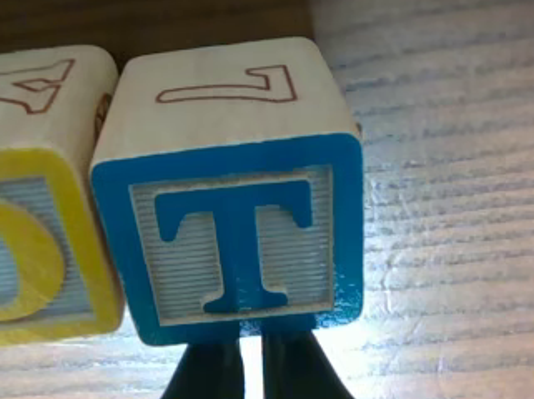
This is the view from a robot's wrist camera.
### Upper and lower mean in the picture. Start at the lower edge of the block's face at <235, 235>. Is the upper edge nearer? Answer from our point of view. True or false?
true

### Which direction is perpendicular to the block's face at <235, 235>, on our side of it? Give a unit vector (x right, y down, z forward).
(0.09, 0.55, -0.83)

